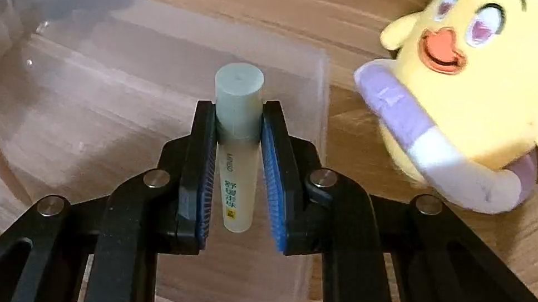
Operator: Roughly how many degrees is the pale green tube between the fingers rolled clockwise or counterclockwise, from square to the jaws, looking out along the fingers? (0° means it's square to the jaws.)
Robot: 0 deg
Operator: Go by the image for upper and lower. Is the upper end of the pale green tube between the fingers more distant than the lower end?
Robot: no
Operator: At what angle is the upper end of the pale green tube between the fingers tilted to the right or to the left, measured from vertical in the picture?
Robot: 1 deg to the right
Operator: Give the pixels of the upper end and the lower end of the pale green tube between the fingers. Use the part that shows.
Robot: 239,62 and 237,233
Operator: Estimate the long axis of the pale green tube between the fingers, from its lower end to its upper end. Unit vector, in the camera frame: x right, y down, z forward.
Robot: [0.06, -0.66, -0.75]
